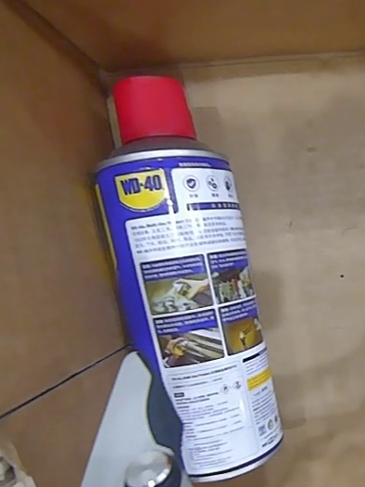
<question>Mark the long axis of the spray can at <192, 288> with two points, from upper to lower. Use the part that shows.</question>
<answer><140, 76> and <241, 474></answer>
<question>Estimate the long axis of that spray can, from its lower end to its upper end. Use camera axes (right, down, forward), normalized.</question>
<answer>x=-0.20, y=-0.98, z=0.06</answer>
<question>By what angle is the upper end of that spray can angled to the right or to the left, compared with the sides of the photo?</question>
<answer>14° to the left</answer>
